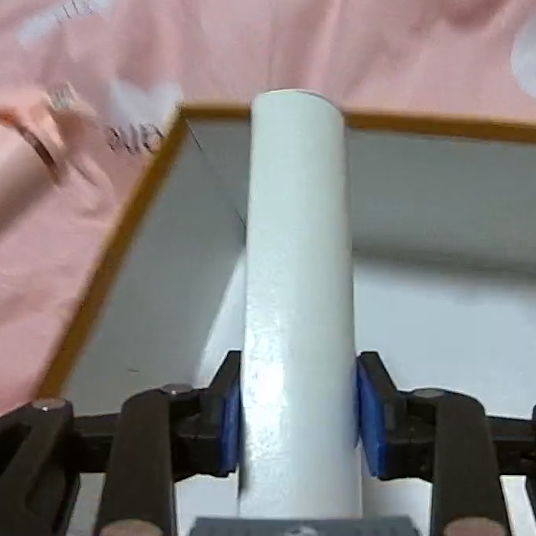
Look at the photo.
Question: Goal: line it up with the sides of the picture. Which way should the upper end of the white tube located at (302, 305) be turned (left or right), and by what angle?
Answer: turn it right by 1 deg

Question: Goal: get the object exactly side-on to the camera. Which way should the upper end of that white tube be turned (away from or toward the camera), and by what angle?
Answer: turn it toward the camera by 25 deg

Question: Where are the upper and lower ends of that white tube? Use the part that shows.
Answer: (299, 90) and (304, 518)

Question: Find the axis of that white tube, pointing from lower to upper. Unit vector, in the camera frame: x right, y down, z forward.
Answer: (0.02, -0.91, 0.42)

